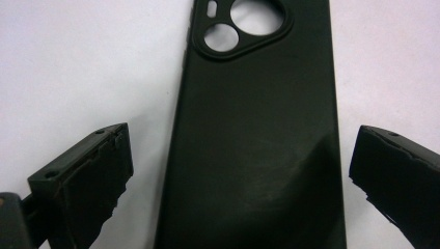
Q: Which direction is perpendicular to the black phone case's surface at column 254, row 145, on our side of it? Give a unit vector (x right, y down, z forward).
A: (0.03, -0.27, -0.96)
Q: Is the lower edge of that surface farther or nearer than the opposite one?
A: Nearer
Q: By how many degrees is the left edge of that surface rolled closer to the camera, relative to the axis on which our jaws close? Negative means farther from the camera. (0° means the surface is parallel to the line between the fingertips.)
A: 2
